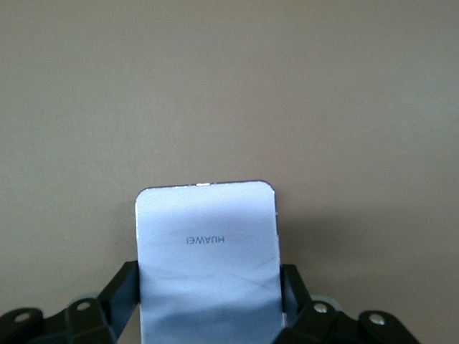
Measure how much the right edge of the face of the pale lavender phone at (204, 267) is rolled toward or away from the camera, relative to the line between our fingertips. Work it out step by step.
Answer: Normal (right, down, forward): (-0.01, -0.12, -0.99)
Line between the fingertips: (1.00, -0.01, 0.00)
Result: 0 deg
